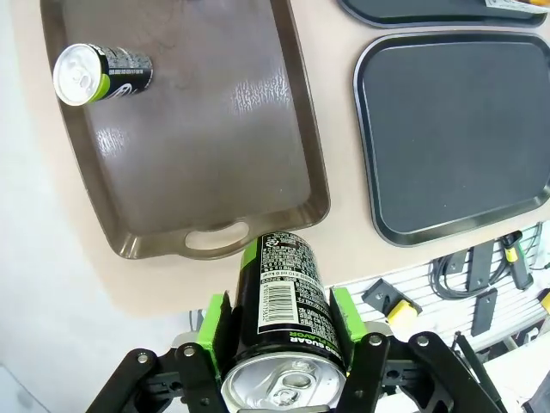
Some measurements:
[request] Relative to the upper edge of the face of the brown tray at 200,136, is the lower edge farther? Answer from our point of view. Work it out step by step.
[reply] Normal (right, down, forward): [0.01, 0.40, -0.92]
Result: yes
